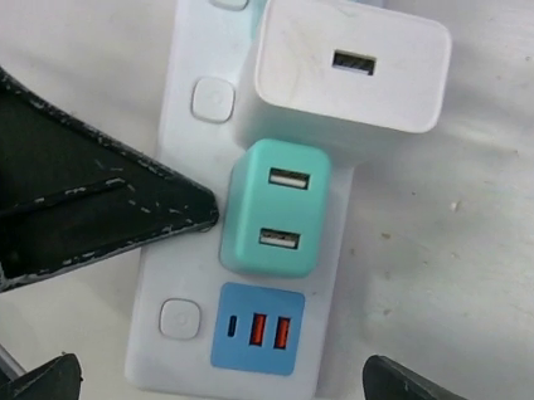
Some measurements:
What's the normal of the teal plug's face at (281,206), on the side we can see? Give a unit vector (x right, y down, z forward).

x=0.14, y=-0.01, z=-0.99

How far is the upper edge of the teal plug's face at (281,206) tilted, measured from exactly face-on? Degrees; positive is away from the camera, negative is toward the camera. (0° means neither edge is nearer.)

0

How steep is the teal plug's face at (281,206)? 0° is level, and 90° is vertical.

38°

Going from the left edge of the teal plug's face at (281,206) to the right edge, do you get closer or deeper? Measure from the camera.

Deeper

